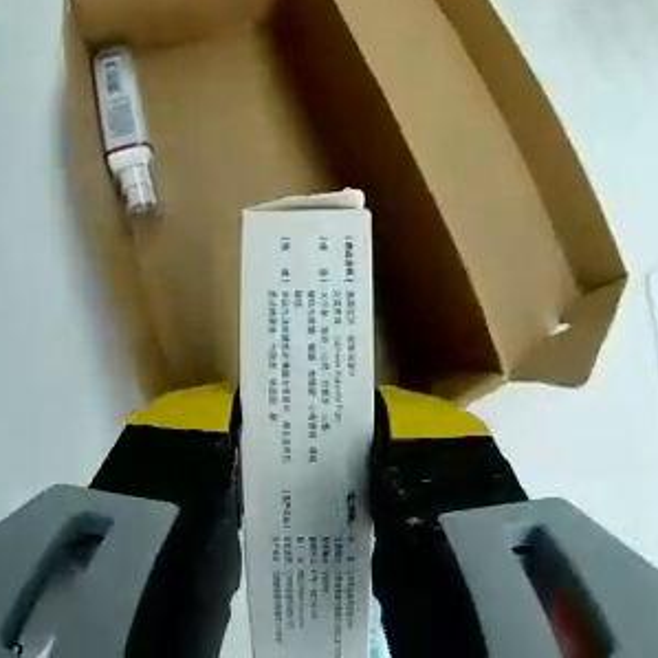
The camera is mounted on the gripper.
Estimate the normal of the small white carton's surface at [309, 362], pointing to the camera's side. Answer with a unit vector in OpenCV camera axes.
(0.04, -0.02, -1.00)

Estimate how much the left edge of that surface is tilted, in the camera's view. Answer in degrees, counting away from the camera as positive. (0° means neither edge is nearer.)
0

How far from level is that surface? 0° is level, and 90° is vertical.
10 degrees

